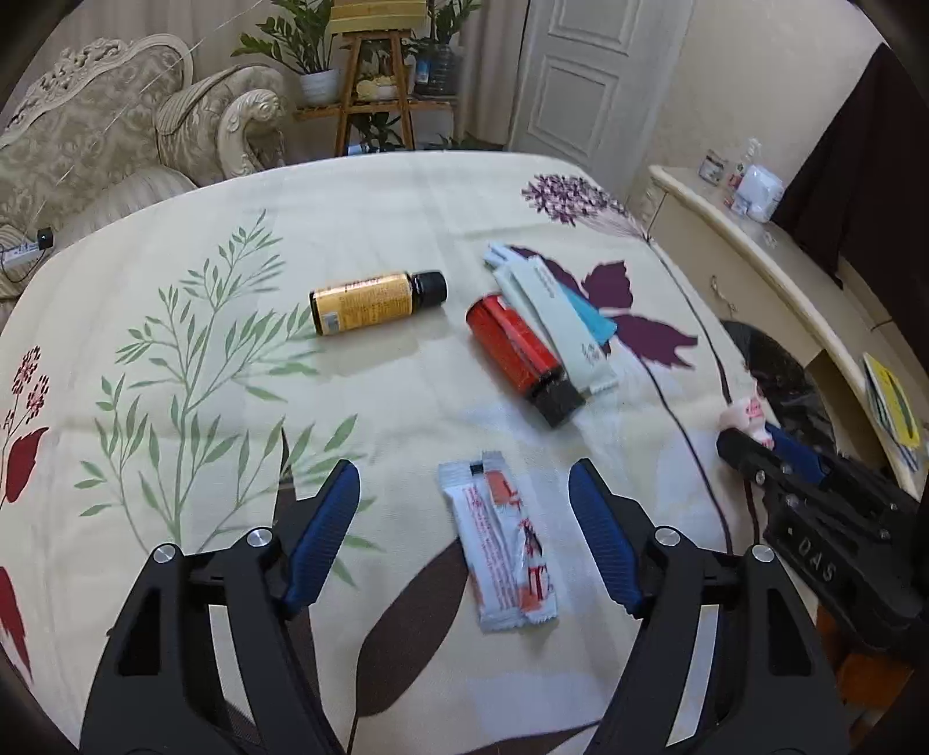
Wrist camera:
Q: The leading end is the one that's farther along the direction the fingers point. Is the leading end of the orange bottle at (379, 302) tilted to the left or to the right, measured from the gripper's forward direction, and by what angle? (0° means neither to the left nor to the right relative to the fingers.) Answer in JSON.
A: {"direction": "right", "degrees": 65}
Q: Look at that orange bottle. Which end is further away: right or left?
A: right
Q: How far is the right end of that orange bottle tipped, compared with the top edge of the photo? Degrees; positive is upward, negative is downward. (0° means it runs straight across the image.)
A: 13
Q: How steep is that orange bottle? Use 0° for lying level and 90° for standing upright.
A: 4 degrees
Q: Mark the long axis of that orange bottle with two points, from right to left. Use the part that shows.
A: (446, 287) and (312, 318)
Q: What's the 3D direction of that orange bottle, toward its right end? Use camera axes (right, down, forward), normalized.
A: x=0.89, y=-0.27, z=0.37
